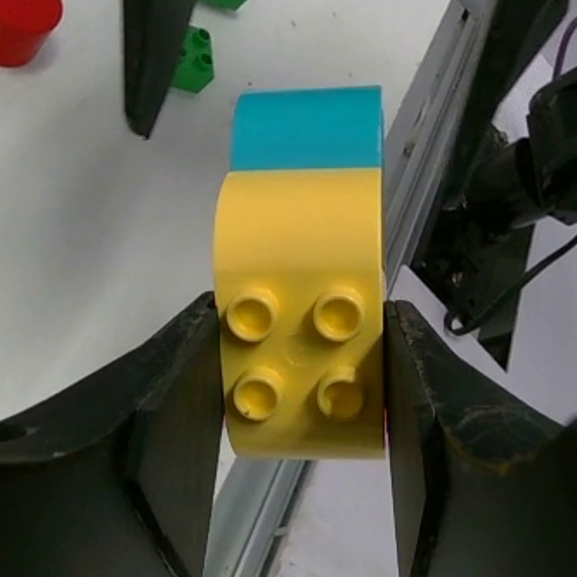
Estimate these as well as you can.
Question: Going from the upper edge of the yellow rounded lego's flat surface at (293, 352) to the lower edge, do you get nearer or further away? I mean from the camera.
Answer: further away

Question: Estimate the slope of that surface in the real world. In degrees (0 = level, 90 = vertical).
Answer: 56°

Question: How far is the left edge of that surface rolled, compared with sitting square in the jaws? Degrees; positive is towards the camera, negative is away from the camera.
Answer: -2

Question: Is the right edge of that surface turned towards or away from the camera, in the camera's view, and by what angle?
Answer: 6° towards the camera

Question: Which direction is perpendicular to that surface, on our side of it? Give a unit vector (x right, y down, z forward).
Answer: [-0.10, 0.29, -0.95]

